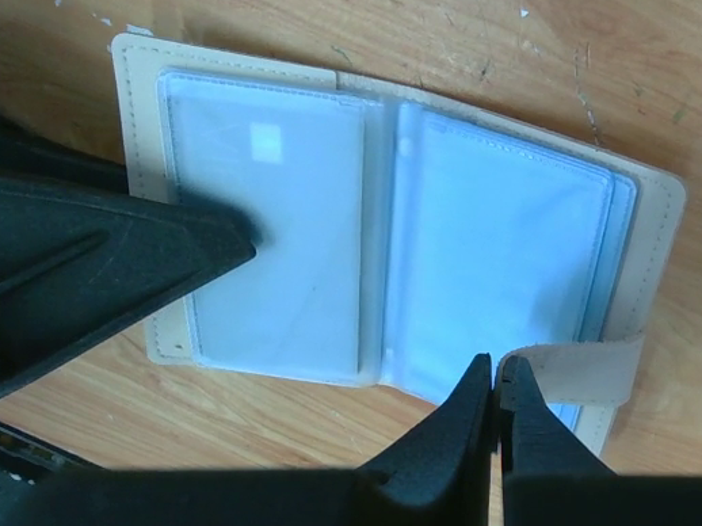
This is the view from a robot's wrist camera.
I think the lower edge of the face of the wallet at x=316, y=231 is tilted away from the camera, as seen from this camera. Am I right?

Yes.

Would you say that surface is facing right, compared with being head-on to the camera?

No.

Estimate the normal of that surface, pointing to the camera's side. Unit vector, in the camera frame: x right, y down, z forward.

[-0.34, 0.43, -0.84]

